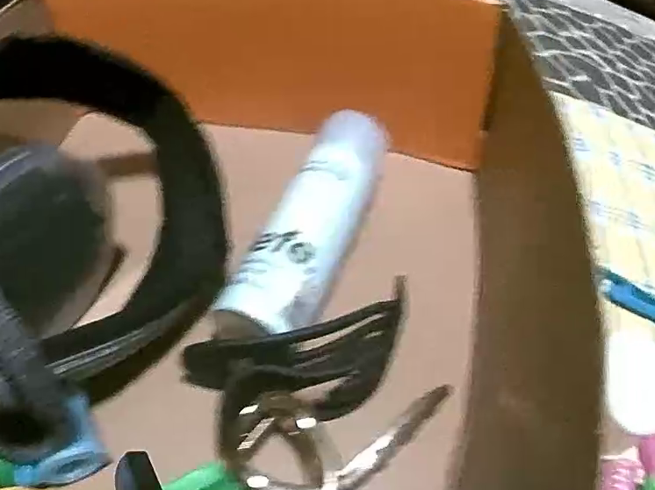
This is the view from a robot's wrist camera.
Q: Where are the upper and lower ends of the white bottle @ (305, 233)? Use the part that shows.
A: (368, 116) and (235, 348)
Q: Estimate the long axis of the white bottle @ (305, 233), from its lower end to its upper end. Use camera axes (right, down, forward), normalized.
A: (0.39, -0.68, 0.61)
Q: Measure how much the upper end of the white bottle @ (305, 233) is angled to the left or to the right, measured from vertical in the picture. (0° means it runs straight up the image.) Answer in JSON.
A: {"direction": "right", "degrees": 30}
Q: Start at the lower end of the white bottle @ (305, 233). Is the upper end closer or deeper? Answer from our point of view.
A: Deeper.
